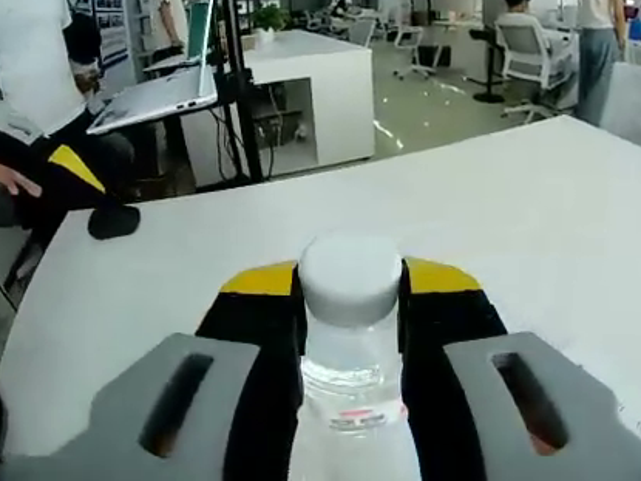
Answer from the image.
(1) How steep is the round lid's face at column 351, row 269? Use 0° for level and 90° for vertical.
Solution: 10°
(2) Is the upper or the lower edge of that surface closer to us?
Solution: lower
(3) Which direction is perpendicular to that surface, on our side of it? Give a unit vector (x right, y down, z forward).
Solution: x=-0.02, y=-0.64, z=-0.77
